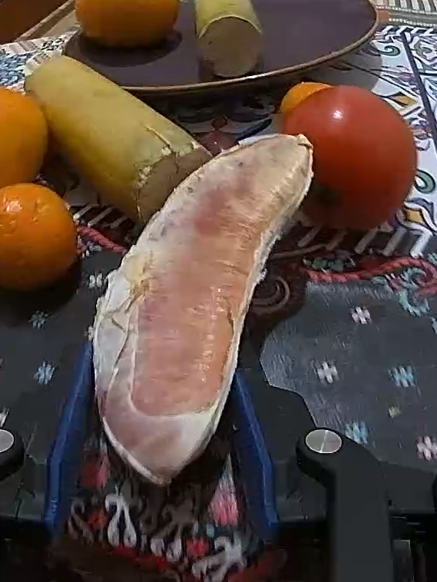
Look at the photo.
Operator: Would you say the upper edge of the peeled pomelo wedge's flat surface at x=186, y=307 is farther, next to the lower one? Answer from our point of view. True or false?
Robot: True
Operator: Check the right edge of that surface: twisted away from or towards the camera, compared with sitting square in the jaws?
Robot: Towards the camera
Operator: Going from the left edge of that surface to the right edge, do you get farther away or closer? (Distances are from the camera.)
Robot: Closer
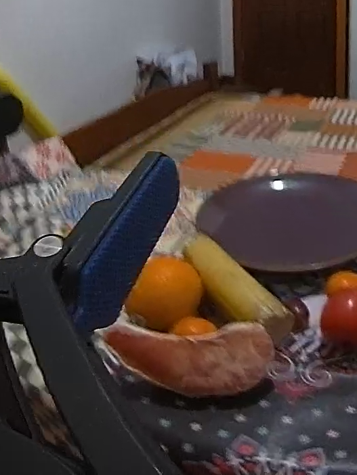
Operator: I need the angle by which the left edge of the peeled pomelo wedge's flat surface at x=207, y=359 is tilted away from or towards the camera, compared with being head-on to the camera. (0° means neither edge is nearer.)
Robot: 4 degrees away from the camera
